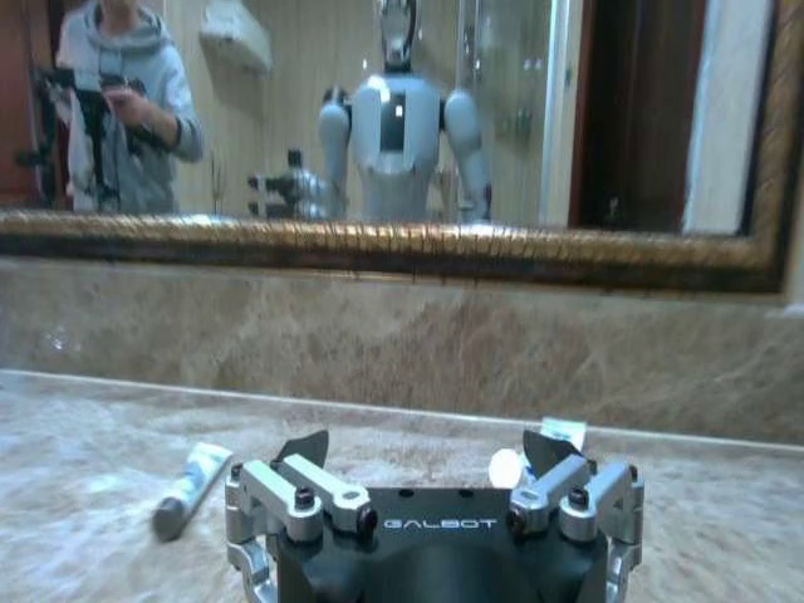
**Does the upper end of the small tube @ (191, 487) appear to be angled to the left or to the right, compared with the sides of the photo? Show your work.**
Ends: upper (220, 440); lower (159, 540)
Result: right

